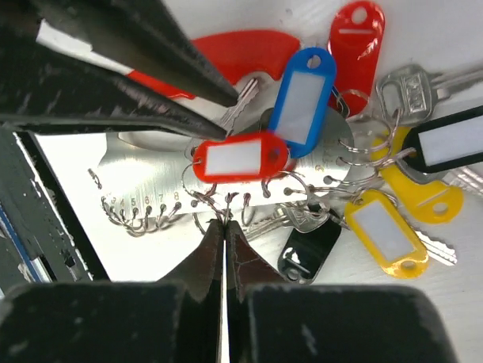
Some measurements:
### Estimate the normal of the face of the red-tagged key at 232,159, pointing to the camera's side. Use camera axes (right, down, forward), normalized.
x=-0.39, y=-0.06, z=-0.92

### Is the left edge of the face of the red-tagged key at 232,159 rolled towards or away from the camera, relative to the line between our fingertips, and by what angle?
away from the camera by 25 degrees

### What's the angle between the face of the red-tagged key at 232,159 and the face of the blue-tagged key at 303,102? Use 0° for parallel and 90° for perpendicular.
10 degrees

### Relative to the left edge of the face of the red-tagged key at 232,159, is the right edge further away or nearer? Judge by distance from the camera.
nearer

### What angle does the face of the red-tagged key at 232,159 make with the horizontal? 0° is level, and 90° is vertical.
16 degrees

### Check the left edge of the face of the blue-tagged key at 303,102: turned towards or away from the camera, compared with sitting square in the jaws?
away from the camera

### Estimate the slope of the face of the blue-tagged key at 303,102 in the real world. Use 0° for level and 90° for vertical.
9 degrees

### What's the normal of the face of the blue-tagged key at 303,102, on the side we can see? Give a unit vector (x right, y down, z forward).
x=-0.27, y=0.06, z=-0.96

